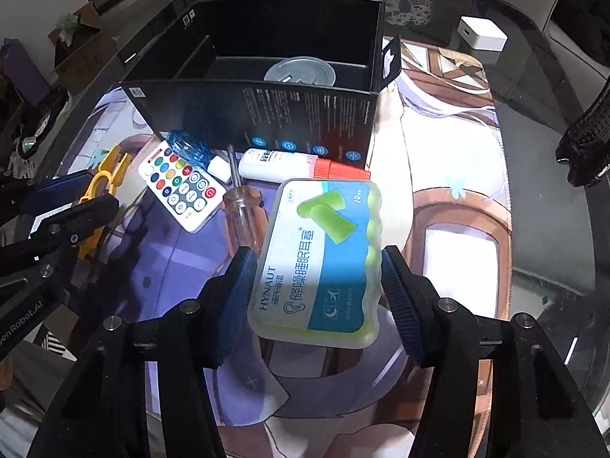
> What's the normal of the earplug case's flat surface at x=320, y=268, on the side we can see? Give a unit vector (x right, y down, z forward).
x=-0.17, y=-0.50, z=-0.85
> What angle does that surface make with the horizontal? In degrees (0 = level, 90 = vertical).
12°
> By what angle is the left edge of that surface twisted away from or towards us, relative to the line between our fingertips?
8° away from us
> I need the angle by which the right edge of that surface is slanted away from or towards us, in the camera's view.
7° towards us
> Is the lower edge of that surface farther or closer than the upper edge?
Closer
